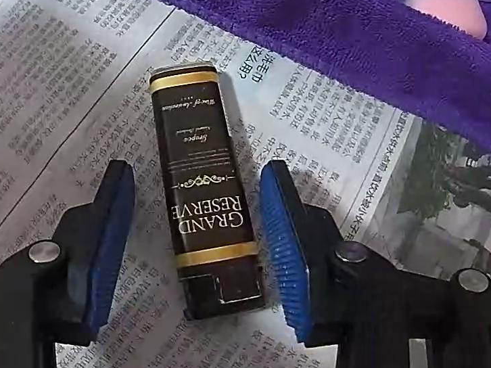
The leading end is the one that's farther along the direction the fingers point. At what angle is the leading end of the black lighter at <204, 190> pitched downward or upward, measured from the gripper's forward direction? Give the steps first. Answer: Ends: upper <179, 66>; lower <230, 313>
Axis, lower to upper (right, down, forward): (-0.23, -0.95, 0.21)
Fingers: (-0.11, -0.51, 0.85)
Result: up by 45°
